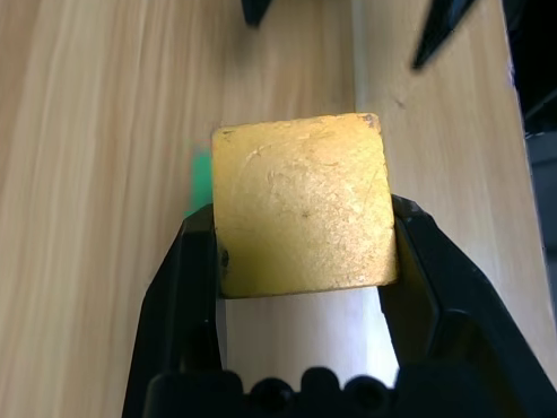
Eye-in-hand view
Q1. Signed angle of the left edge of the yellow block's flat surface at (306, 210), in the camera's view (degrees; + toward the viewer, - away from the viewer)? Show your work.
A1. Normal (right, down, forward): (0.00, -0.12, -0.99)
Result: 4

